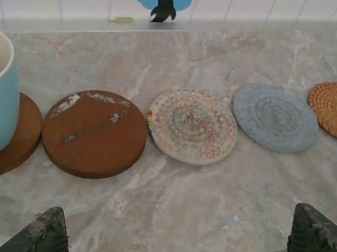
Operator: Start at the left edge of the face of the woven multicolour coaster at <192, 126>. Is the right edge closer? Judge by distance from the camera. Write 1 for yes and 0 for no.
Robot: 0
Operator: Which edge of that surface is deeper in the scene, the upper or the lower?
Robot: Upper
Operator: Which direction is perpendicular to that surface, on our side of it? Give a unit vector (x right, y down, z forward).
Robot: x=0.18, y=-0.61, z=-0.77
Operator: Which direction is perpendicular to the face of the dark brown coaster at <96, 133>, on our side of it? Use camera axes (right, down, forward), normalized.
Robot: x=0.17, y=-0.61, z=-0.77
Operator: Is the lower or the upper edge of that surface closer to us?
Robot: Lower
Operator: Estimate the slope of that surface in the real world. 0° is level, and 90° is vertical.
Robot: 0 degrees
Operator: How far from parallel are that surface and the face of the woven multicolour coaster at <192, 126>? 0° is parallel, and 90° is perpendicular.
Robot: 0 degrees
